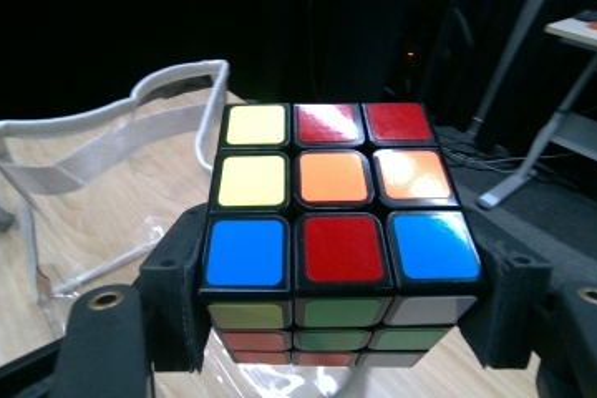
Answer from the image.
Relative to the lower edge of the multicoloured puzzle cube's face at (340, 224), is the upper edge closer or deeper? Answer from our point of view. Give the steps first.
Normal (right, down, forward): (0.01, -0.57, -0.82)
Result: deeper

